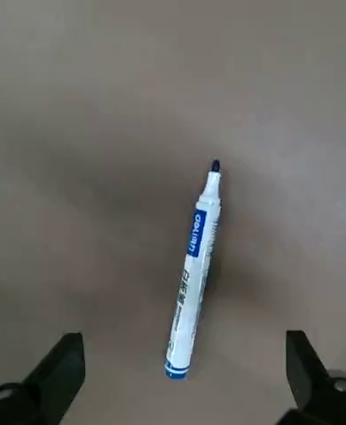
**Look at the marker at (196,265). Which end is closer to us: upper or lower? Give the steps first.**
Ends: lower (174,378); upper (217,160)
Axis, upper to lower (right, down, forward): x=-0.18, y=0.97, z=0.13
Result: Upper

